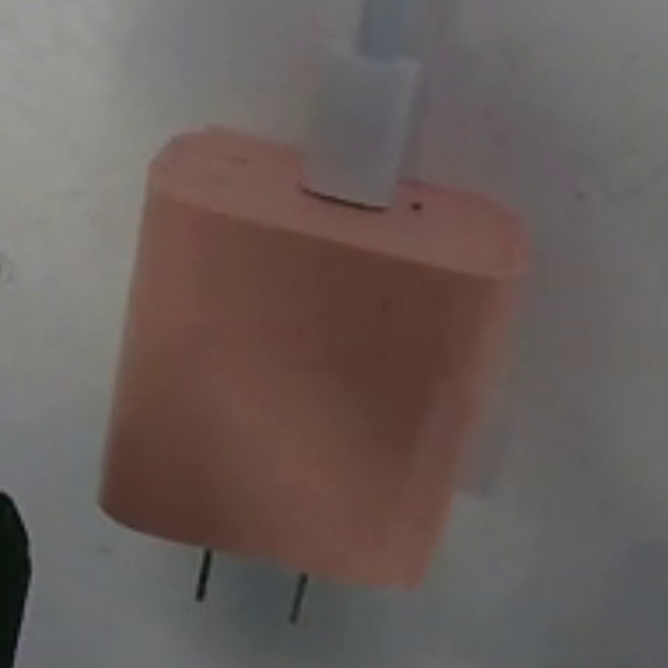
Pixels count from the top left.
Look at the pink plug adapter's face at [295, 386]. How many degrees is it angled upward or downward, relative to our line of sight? Down by 25 degrees
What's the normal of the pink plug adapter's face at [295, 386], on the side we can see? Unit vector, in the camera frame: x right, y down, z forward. x=-0.09, y=0.39, z=-0.92
